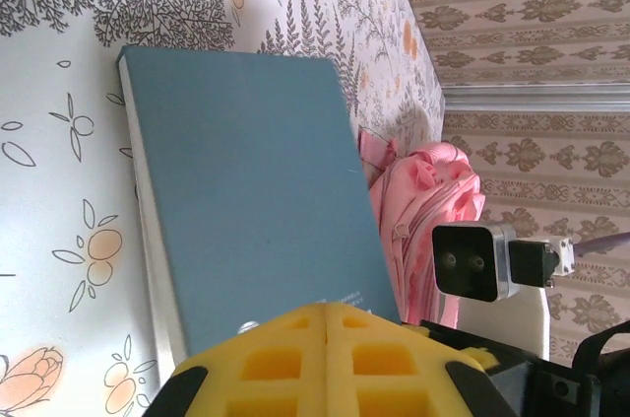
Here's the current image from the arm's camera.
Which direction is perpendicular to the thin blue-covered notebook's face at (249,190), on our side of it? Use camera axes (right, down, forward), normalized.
(0.65, -0.13, -0.75)
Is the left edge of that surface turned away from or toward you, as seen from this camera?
toward
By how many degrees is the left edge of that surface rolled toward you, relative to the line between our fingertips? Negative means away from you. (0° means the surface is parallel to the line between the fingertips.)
42
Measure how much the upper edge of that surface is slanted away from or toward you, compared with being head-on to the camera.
11 degrees away
